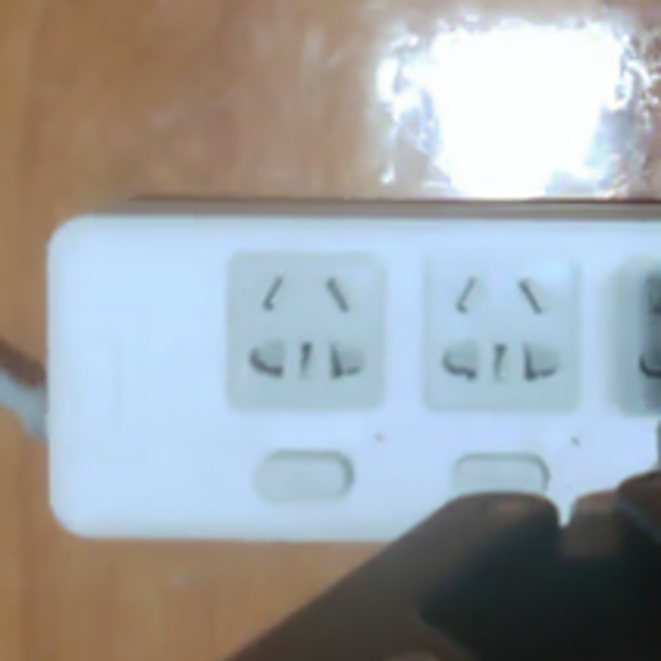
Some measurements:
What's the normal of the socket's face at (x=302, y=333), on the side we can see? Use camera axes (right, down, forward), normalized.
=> [-0.24, 0.17, -0.96]
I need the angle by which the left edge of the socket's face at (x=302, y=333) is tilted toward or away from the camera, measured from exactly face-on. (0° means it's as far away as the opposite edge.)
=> away by 15 degrees
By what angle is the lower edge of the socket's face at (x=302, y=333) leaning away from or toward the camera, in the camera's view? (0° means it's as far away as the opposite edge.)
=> away by 10 degrees
